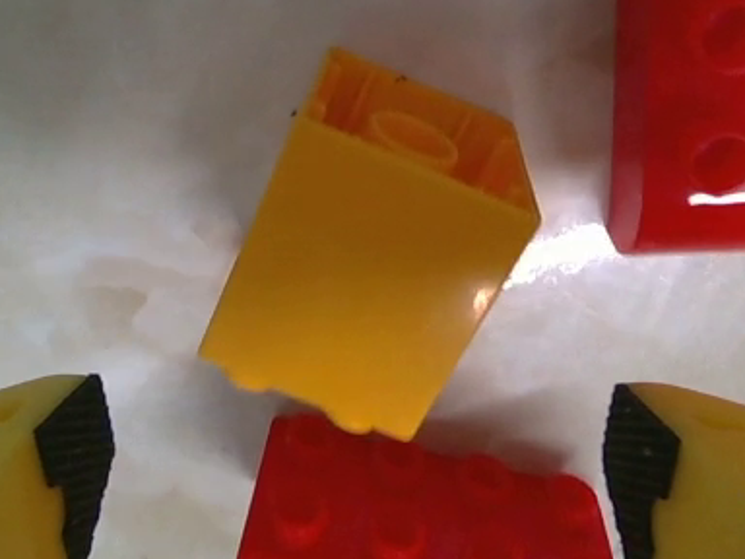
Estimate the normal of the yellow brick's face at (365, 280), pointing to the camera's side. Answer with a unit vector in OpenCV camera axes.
x=-0.11, y=0.51, z=-0.85
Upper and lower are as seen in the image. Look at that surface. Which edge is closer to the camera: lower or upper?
the upper edge
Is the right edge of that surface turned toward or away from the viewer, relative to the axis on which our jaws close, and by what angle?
toward the viewer by 7°
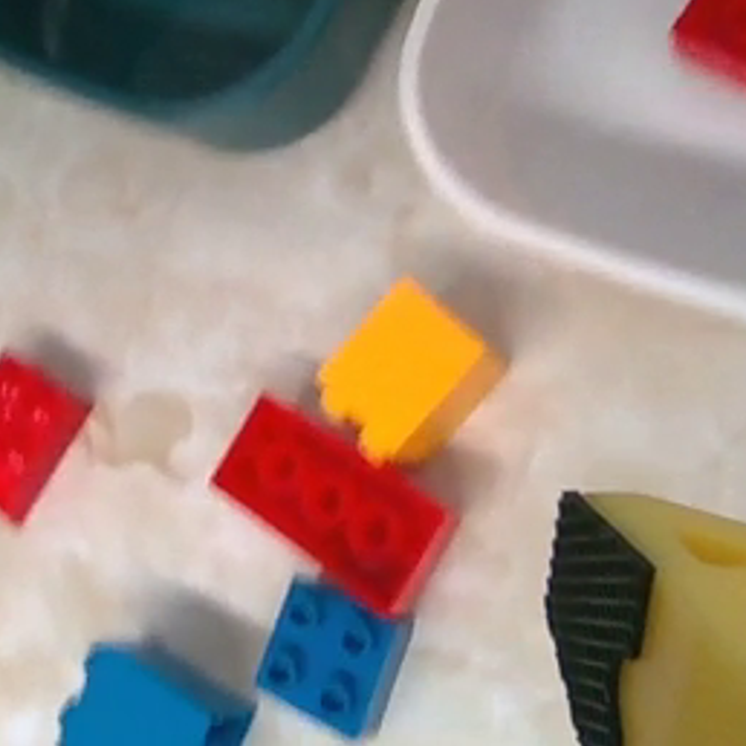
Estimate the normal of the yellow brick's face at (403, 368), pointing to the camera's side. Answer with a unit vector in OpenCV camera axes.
x=-0.29, y=-0.17, z=-0.94
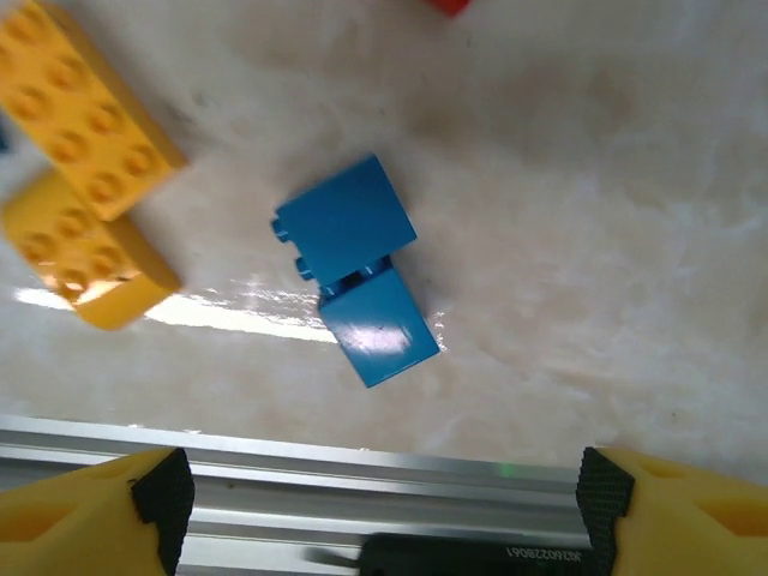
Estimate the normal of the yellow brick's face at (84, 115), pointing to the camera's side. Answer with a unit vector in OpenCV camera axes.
x=0.09, y=0.30, z=-0.95
